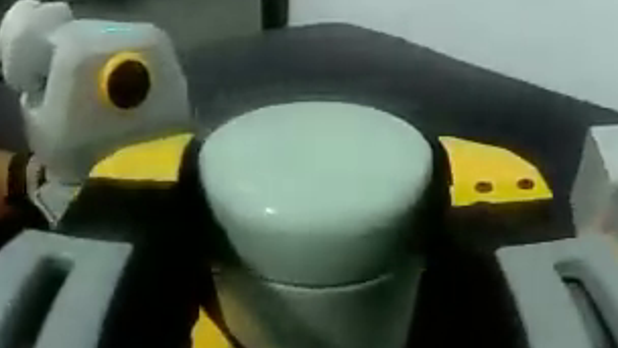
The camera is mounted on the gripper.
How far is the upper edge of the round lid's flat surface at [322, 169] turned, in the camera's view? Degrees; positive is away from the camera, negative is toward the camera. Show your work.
Normal (right, down, forward): [-0.01, -0.74, -0.67]
Result: 49

